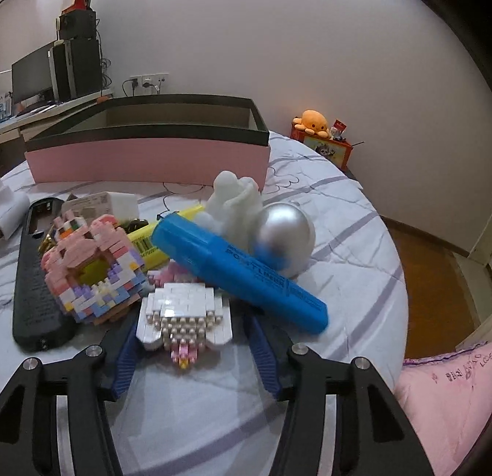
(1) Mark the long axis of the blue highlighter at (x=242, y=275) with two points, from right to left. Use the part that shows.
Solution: (x=327, y=325) and (x=156, y=225)
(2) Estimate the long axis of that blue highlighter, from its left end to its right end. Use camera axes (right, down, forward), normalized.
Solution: (0.86, 0.50, 0.08)
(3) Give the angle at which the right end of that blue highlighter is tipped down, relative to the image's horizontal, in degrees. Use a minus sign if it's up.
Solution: 30
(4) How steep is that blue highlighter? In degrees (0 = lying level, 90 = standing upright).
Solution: 16°
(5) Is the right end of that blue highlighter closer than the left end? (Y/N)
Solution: N
